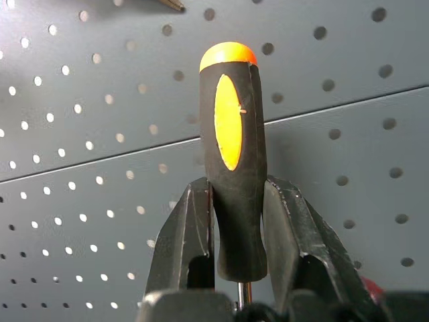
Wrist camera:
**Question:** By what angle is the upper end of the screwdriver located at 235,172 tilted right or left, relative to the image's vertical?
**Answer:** left by 4°

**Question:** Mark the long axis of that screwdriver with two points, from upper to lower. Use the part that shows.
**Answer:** 225,42 and 246,308

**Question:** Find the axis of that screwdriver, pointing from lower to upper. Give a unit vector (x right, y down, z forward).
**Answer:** x=-0.08, y=-1.00, z=-0.05

